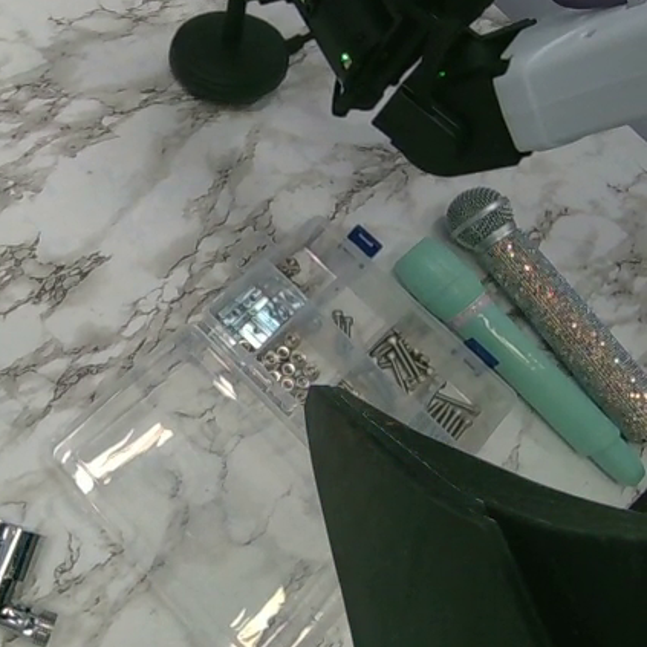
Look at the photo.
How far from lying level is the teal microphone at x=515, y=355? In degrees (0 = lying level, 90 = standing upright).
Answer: 4°
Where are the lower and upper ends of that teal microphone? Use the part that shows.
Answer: x=638, y=482 and x=412, y=248
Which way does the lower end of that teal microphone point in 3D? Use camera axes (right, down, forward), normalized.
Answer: x=0.66, y=0.75, z=0.02
